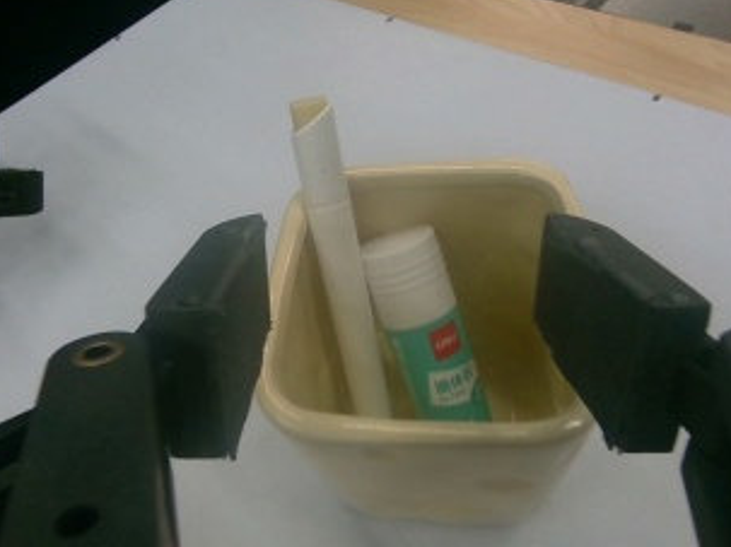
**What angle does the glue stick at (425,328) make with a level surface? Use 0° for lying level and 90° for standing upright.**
45°.

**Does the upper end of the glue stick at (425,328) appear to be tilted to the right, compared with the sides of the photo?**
No.

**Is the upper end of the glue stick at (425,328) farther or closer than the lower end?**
Closer.

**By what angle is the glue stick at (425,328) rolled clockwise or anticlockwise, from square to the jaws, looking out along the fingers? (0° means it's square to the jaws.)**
Anticlockwise by 20°.

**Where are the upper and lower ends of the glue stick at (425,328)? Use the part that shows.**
(391,233) and (460,430)

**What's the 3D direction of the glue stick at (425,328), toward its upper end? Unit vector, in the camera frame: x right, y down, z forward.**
(-0.34, -0.92, -0.19)

